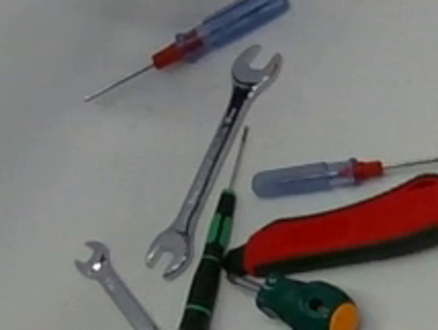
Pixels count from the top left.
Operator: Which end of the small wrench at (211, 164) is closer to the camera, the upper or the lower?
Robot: lower
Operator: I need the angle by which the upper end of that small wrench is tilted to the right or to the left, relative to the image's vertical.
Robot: right by 24°
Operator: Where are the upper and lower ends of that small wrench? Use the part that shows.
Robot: (265, 46) and (161, 275)
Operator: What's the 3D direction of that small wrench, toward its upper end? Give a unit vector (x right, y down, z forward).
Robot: [0.41, -0.85, 0.34]
